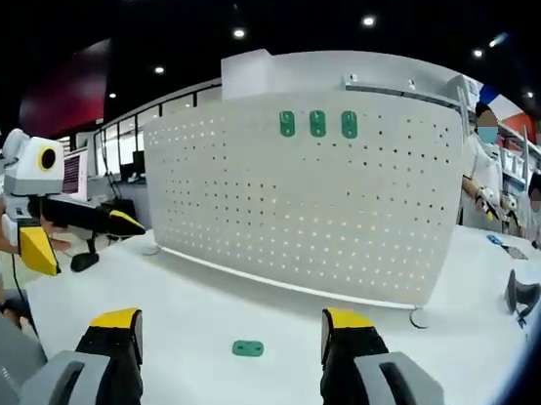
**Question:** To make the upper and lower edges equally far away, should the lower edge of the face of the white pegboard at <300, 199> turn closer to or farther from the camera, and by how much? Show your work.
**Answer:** Normal (right, down, forward): (-0.36, 0.22, -0.91)
Result: Turn it 12° closer to the camera.

